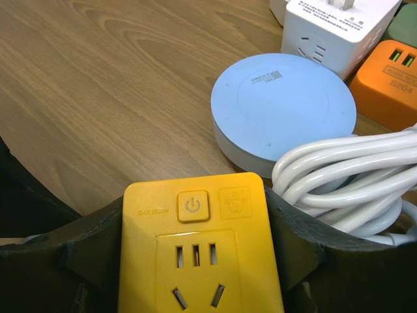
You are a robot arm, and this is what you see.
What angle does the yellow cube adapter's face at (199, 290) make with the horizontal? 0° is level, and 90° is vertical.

7°

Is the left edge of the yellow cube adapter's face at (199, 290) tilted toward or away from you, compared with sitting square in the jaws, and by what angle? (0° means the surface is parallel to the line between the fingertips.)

4° away

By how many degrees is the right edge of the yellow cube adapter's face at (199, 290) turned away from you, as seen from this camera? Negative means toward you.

-7

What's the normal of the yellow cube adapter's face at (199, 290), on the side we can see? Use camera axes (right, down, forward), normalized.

(-0.08, -0.46, -0.89)

